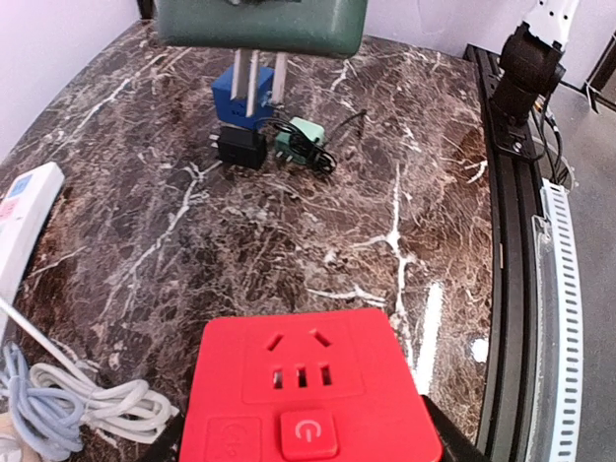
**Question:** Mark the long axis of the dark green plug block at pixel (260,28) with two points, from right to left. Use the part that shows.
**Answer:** (362,38) and (156,30)

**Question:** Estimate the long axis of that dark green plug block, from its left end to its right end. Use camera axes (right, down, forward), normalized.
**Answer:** (0.99, 0.10, 0.03)

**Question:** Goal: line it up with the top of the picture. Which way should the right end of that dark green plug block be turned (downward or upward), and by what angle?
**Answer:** turn it up by 2 degrees

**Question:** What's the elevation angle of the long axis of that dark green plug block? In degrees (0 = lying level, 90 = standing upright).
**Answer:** 3 degrees

